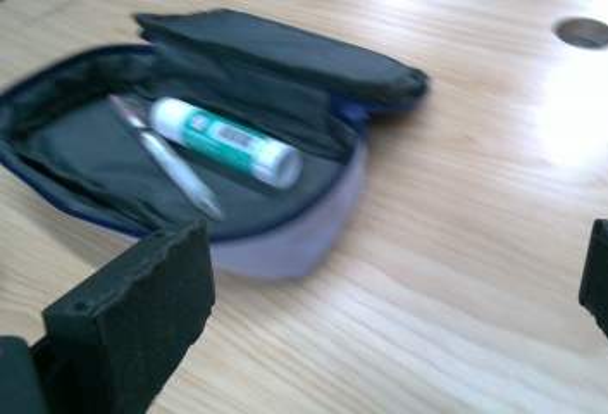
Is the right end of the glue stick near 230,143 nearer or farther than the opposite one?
nearer
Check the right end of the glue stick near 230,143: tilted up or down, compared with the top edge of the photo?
down
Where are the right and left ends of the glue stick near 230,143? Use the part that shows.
299,174 and 150,108
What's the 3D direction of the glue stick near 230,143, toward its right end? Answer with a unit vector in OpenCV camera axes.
x=0.83, y=0.39, z=-0.40
